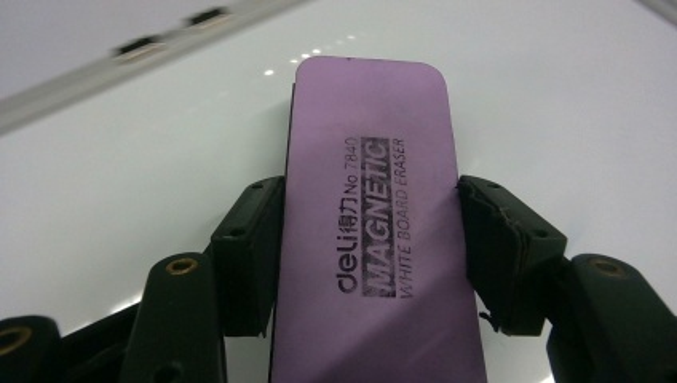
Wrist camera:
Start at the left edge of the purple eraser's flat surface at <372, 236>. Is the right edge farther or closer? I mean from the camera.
farther
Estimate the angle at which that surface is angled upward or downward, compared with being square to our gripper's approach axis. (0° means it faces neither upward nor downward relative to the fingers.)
up by 40°
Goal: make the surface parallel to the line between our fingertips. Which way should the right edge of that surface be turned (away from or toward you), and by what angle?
turn it toward me by 5°
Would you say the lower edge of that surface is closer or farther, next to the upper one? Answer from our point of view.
closer
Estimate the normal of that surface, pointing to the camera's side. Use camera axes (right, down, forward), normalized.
(0.08, -0.37, -0.93)
